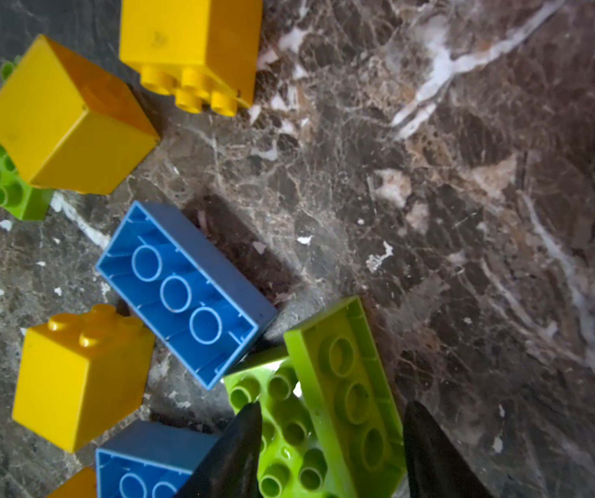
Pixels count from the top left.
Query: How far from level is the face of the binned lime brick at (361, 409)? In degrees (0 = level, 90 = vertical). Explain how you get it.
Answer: Normal (right, down, forward): [0.55, -0.26, -0.79]
Up: [-0.31, 0.06, -0.95]
Result: 56 degrees
